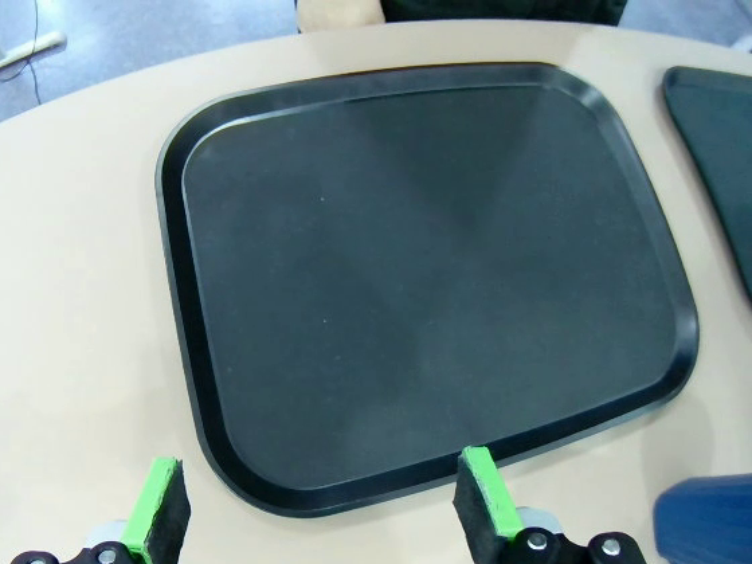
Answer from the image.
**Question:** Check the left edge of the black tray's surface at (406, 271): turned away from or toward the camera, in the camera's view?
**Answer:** Toward.

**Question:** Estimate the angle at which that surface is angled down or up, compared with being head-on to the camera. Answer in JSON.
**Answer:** {"direction": "up", "degrees": 18}

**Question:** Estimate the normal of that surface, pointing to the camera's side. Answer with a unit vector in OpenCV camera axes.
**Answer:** [0.14, -0.28, -0.95]

